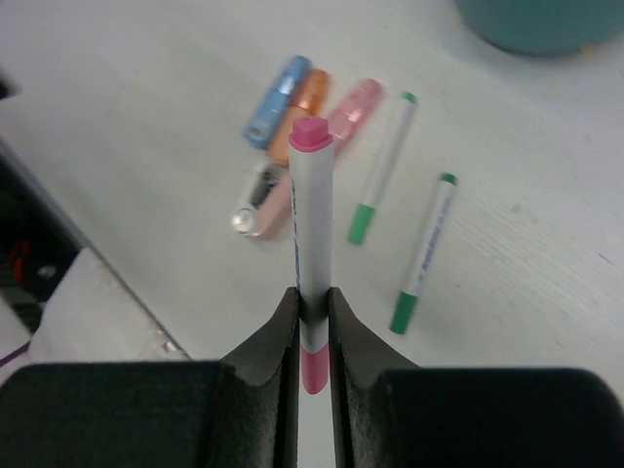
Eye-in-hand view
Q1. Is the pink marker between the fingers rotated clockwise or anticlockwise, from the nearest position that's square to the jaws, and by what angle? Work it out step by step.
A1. Ends: upper (x=309, y=117); lower (x=316, y=393)
Axis, lower to upper (right, down, forward): [-0.02, -0.82, -0.57]
Fingers: [0.01, -0.76, 0.65]
Result: 1 degree anticlockwise

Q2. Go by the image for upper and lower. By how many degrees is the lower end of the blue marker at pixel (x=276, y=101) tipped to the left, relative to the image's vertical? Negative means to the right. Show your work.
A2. Ends: lower (x=253, y=146); upper (x=301, y=54)
Result: 28

